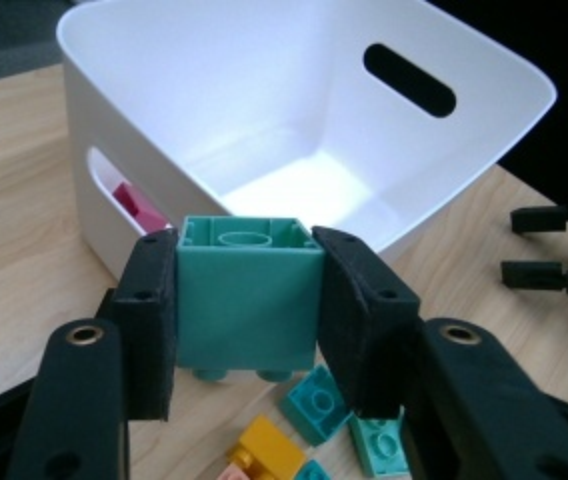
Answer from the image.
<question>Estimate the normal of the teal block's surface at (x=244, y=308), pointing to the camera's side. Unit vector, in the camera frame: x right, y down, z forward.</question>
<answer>[0.16, 0.23, -0.96]</answer>
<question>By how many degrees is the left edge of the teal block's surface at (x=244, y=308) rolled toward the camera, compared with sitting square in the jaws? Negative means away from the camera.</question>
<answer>-1</answer>
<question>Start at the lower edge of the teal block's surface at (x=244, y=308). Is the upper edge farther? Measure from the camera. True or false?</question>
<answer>False</answer>
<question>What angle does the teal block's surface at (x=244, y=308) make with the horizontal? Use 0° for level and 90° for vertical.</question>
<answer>52°</answer>
